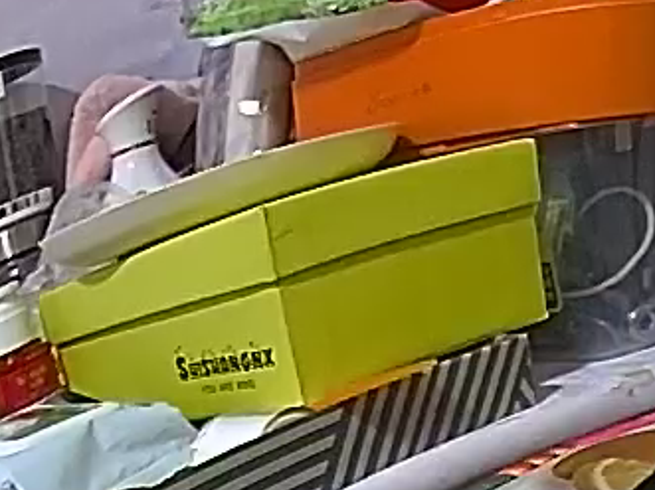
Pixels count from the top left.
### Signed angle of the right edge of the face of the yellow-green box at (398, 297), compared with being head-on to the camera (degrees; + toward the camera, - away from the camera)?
-35

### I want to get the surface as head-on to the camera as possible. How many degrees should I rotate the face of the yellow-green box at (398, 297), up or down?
turn it 2° down

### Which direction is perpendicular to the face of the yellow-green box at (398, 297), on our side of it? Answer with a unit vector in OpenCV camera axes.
(0.52, -0.07, -0.85)

